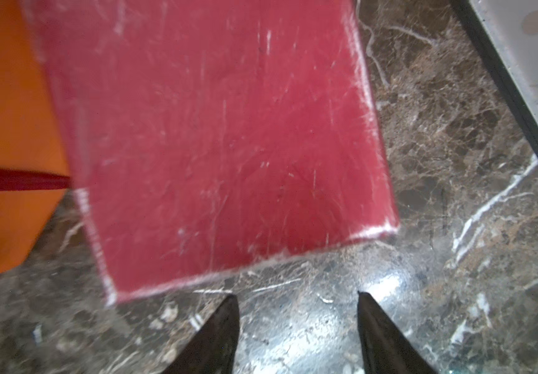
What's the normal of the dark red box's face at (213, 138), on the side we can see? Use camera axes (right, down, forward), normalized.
[-0.15, 0.08, -0.99]

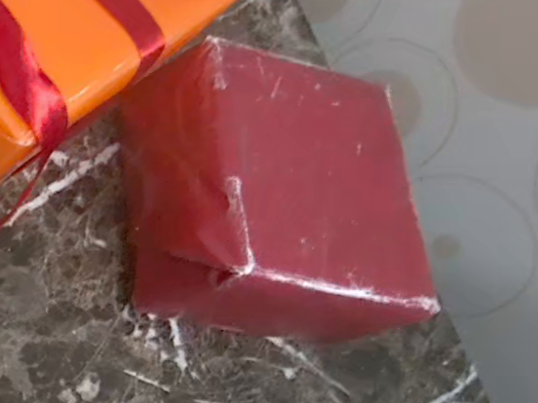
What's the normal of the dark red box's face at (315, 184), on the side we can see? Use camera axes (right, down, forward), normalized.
[0.72, -0.35, -0.61]

